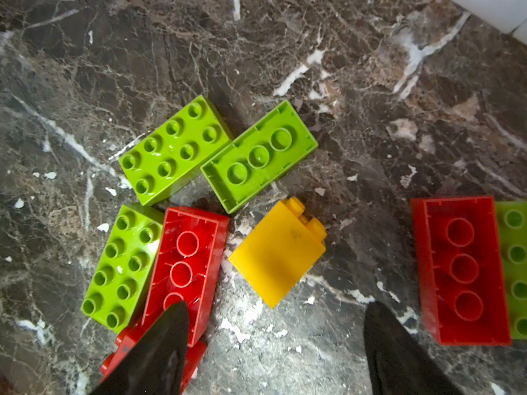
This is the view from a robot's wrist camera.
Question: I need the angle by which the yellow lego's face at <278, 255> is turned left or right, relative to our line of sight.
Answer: 8 degrees left

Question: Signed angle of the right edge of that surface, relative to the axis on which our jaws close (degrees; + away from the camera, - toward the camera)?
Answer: -9

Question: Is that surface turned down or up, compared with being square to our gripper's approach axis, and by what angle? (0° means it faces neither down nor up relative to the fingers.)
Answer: 31 degrees up

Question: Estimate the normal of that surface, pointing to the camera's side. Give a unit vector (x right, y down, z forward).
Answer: (-0.18, 0.04, -0.98)

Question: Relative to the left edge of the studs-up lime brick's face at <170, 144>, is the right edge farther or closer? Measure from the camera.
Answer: closer

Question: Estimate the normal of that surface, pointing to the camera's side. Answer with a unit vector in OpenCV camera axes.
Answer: (-0.19, 0.05, -0.98)

